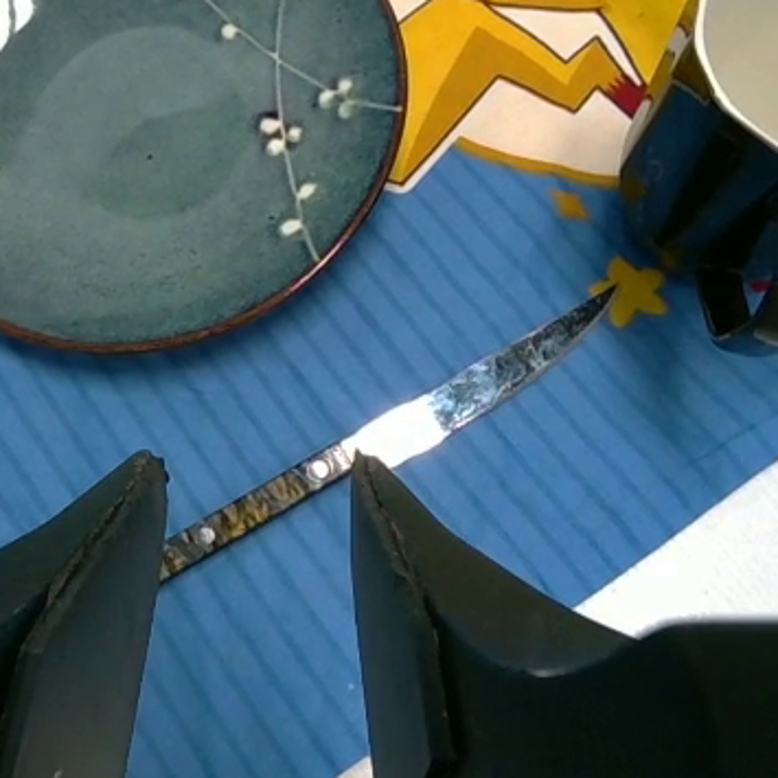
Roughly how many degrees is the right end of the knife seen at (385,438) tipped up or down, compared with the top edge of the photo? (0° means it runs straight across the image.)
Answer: 29 deg up.
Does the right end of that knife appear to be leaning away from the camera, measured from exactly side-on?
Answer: Yes.
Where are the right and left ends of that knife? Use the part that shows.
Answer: (626,306) and (153,564)
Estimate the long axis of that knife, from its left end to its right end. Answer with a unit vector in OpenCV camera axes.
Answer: x=0.87, y=-0.47, z=0.17
